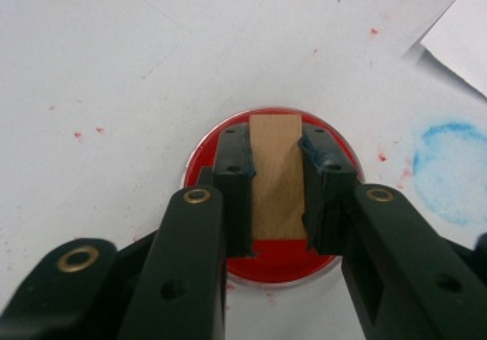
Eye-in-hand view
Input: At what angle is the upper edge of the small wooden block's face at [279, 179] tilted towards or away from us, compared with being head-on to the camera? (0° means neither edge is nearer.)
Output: 1° towards us.
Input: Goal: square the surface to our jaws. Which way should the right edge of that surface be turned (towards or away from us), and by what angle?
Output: Turn it 1° towards us.
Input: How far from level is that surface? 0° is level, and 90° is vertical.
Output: 16°.
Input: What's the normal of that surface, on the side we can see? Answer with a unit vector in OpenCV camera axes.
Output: (-0.02, 0.00, -1.00)
